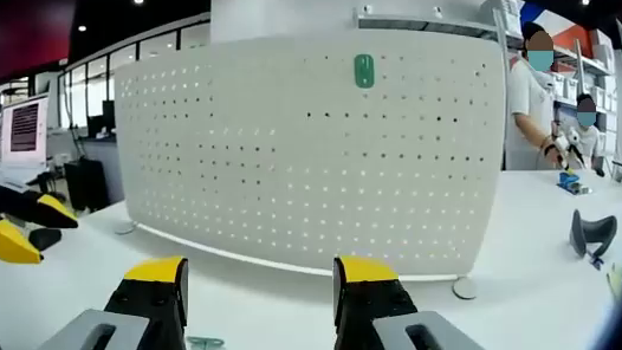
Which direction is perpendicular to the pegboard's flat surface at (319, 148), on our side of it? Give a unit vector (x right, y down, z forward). (-0.19, 0.27, -0.94)
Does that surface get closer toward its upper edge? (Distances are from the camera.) yes
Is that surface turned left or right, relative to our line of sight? left
